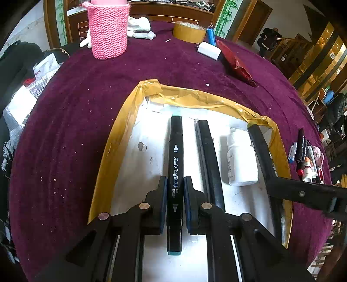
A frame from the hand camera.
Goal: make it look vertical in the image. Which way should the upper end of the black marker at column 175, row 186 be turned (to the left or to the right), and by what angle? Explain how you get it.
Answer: Ends: upper column 175, row 116; lower column 174, row 255
Result: turn it left by 1°
